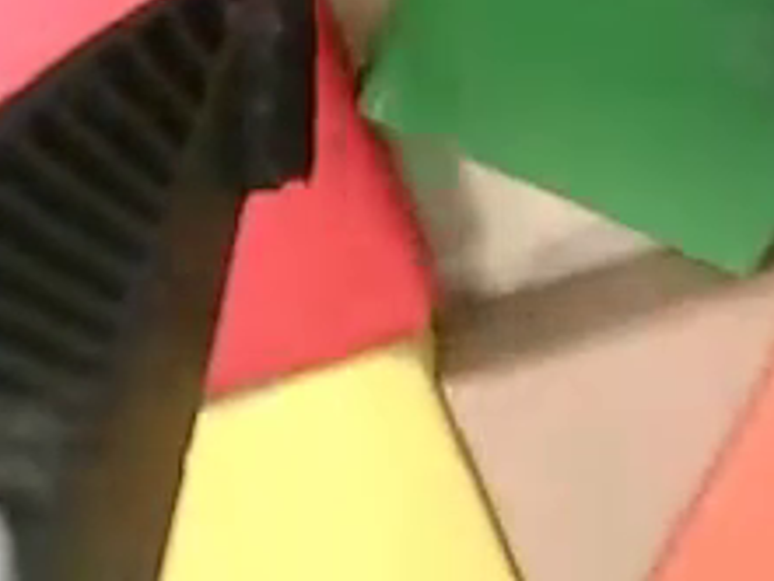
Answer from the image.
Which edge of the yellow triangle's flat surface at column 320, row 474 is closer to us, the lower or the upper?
the upper edge
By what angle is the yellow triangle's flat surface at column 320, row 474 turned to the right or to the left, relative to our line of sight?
to the left by 6°
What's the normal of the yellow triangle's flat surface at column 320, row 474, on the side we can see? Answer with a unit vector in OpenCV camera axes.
x=-0.05, y=0.52, z=-0.85
